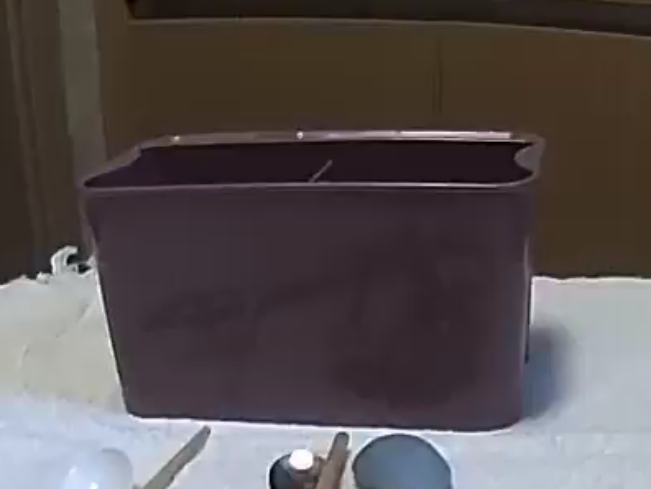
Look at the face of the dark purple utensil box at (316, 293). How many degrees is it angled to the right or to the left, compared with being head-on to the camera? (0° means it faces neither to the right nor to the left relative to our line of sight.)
to the left by 15°
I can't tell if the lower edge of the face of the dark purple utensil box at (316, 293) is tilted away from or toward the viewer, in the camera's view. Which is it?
away from the viewer
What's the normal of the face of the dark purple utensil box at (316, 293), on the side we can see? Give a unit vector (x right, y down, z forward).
(-0.24, 0.34, -0.91)
